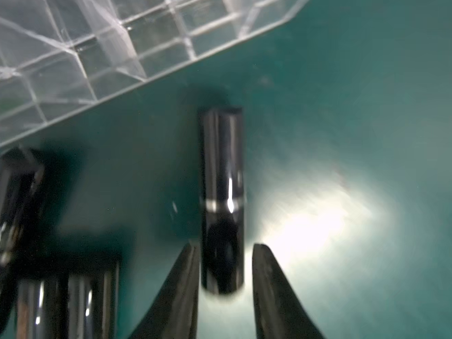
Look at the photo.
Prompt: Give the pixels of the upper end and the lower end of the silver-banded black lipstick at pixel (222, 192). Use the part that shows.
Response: (221, 107) and (223, 294)

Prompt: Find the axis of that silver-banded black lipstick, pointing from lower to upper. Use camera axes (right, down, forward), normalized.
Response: x=-0.01, y=-0.97, z=-0.24

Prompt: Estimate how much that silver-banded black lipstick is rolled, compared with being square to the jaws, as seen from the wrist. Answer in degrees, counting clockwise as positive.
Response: 0

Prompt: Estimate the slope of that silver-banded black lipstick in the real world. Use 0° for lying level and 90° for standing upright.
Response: 1°.

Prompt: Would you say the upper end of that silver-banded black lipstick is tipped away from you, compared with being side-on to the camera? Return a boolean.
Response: False

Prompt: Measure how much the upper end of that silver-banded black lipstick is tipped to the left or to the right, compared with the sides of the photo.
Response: Left by 1°.

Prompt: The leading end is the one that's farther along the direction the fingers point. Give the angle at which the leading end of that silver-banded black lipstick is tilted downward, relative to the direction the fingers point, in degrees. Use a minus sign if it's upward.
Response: -67

